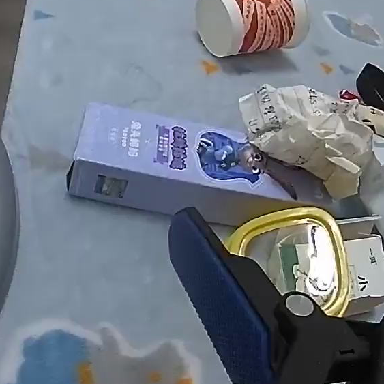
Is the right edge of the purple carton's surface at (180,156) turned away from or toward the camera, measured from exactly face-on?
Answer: Away from the camera.
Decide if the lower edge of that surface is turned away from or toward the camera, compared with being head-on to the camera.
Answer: Toward the camera.
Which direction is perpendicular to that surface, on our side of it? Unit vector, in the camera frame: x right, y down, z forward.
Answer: [0.32, -0.54, -0.78]
